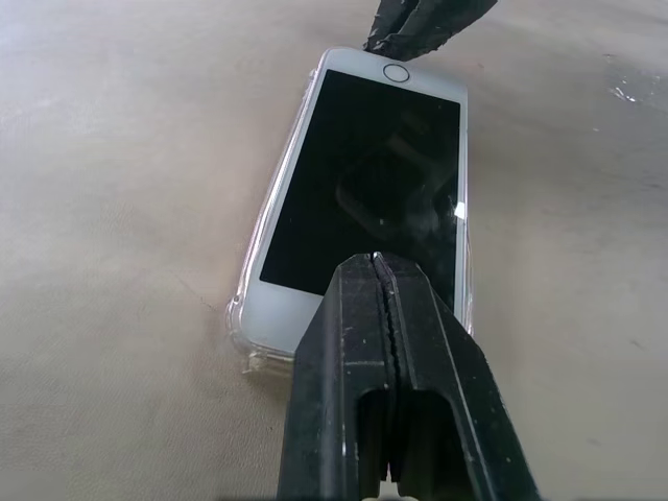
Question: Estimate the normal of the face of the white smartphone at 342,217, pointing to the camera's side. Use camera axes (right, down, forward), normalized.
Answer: [0.18, -0.51, -0.84]

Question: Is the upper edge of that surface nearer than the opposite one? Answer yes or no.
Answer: no

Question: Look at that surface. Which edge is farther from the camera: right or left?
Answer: the right edge

